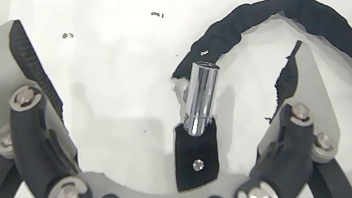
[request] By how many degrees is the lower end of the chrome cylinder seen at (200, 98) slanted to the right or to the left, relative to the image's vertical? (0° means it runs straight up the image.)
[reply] 10° to the left
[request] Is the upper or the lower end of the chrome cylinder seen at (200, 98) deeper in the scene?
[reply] The lower end
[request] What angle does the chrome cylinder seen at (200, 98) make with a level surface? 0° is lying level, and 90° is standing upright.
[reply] 32°
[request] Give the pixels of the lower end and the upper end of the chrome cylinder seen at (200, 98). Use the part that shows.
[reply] (193, 136) and (206, 61)
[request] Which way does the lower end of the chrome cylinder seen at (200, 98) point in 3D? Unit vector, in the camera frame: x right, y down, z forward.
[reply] x=-0.15, y=0.90, z=0.40
